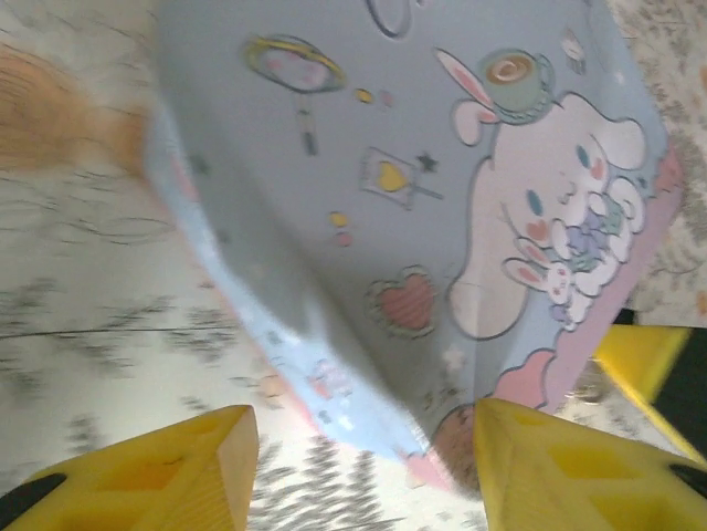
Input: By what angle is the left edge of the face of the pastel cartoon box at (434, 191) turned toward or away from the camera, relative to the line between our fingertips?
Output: 30° toward
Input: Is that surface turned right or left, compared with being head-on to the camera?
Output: right
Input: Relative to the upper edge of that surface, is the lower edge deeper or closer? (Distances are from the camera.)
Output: closer
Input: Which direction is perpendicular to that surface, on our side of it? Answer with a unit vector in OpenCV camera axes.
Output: [0.49, -0.15, -0.86]
